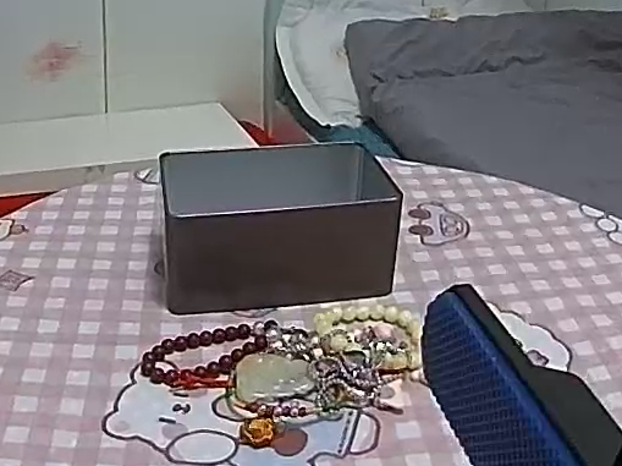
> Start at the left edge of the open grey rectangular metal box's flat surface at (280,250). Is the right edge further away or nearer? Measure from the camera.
further away
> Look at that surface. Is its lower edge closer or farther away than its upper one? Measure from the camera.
farther away
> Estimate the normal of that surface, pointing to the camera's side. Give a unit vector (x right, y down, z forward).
x=0.24, y=0.46, z=-0.86
